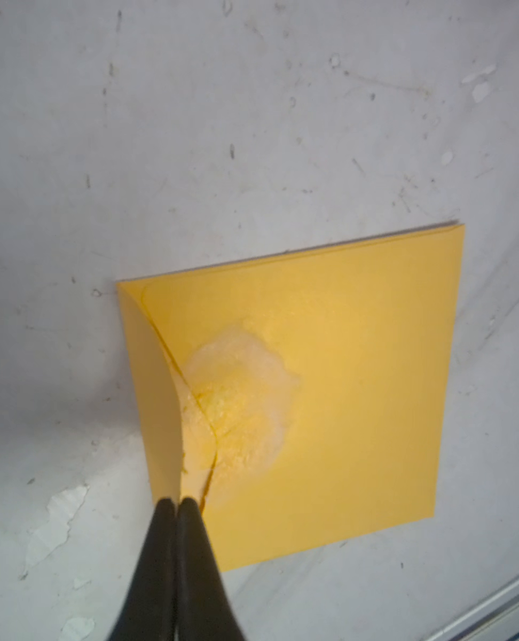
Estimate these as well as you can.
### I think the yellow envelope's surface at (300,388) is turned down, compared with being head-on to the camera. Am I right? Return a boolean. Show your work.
Normal (right, down, forward): (0.40, 0.29, -0.87)
Result: True

